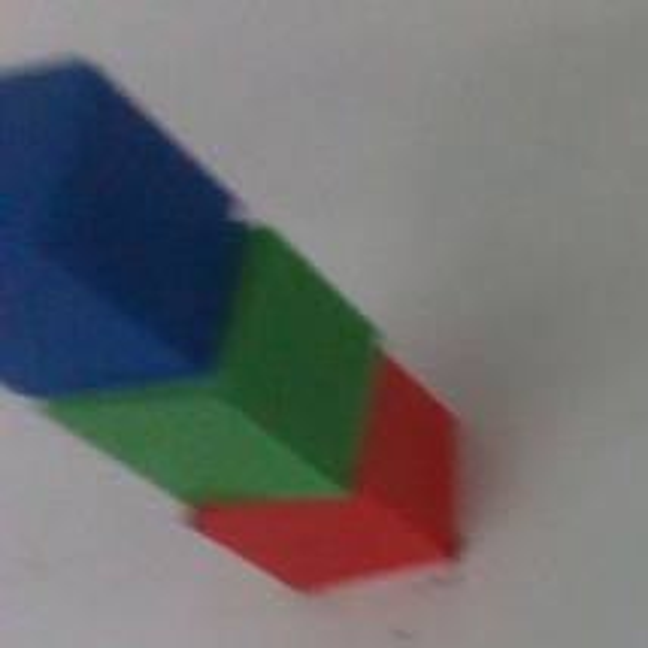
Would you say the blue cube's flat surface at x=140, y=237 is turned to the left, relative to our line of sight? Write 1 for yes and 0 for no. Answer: 0
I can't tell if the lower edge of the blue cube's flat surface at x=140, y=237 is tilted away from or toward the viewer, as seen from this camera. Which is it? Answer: toward
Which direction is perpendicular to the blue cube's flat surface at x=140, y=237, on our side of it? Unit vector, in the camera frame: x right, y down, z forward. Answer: x=0.81, y=-0.19, z=-0.56
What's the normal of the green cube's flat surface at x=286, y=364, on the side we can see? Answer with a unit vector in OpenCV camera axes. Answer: x=0.81, y=-0.17, z=-0.56
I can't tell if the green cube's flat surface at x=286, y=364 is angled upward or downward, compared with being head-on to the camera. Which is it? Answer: up
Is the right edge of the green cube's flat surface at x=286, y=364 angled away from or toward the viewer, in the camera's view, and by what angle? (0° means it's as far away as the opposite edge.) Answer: away by 54 degrees
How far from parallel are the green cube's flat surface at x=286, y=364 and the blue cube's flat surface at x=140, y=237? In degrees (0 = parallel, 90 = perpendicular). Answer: 1 degree
